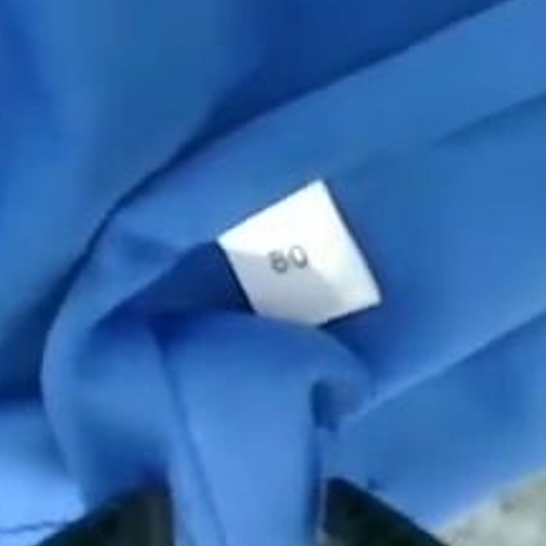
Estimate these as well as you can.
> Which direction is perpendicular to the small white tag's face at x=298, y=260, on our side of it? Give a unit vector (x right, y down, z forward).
(0.03, 0.37, -0.93)
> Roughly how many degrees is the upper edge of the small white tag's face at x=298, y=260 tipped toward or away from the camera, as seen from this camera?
21° toward
